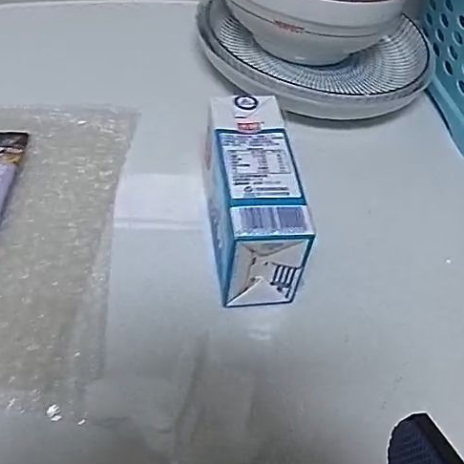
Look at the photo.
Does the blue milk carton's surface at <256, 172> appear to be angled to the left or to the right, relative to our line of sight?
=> right
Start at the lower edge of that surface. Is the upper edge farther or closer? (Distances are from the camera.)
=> farther
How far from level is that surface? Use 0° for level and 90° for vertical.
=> 1 deg
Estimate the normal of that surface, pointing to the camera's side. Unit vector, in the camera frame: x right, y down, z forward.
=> x=0.11, y=-0.62, z=-0.77
